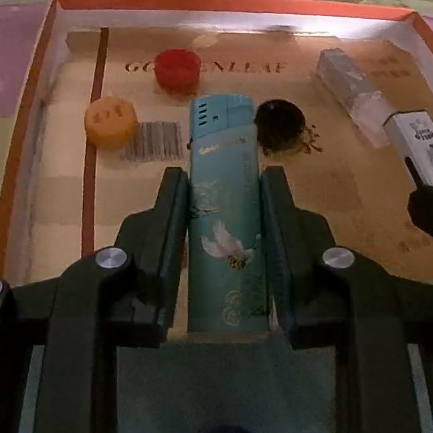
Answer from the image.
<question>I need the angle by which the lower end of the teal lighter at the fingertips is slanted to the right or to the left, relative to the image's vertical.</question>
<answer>Right by 2°.</answer>
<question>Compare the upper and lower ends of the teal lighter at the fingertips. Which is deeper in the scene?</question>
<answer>Upper.</answer>
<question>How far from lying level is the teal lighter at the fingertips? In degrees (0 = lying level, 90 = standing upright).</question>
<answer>10°.</answer>
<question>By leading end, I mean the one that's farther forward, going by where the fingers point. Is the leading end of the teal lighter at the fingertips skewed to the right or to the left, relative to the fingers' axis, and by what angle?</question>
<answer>Left by 2°.</answer>
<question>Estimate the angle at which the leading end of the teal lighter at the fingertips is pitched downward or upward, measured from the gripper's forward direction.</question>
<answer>Up by 36°.</answer>
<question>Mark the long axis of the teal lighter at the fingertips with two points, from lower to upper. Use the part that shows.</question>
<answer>(230, 333) and (223, 94)</answer>
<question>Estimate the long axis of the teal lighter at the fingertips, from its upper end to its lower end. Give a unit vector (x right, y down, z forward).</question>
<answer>(0.02, 0.95, -0.32)</answer>
